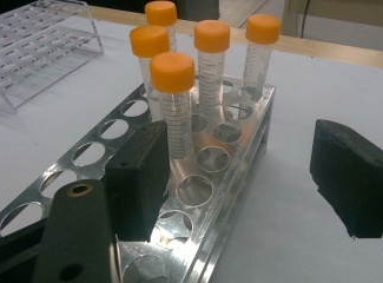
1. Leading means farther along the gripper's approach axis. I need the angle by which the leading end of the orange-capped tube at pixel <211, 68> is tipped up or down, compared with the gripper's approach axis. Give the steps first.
Ends: lower <209, 112>; upper <214, 20>
Axis, upper to lower (right, down, forward): (0.01, 0.65, 0.76)
Fingers: (0.11, -0.31, 0.95)
Result: 59° down
